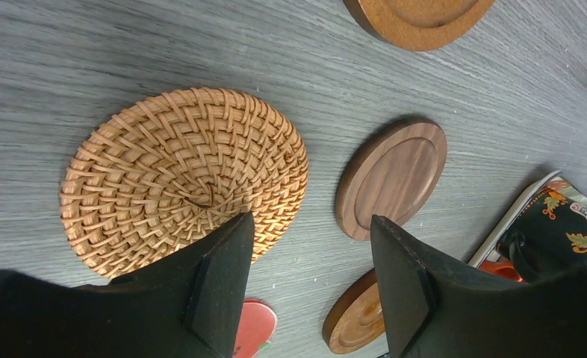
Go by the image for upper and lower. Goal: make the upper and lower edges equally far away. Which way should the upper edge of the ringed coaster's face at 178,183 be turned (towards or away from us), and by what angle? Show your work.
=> Normal (right, down, forward): [0.47, 0.48, -0.74]
Result: Turn it away from us by 30 deg.
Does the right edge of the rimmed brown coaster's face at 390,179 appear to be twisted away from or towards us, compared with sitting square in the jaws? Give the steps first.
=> Normal (right, down, forward): [0.49, 0.52, -0.70]
Line between the fingertips: [1.00, 0.00, -0.06]
Result: Away from us.
